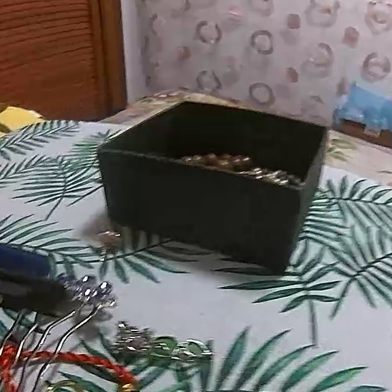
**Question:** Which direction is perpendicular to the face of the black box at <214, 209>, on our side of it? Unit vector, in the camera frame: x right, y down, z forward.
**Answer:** (-0.41, 0.46, -0.79)

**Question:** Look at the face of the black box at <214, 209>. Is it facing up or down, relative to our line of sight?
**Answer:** down

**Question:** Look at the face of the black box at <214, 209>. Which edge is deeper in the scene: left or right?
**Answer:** the left edge

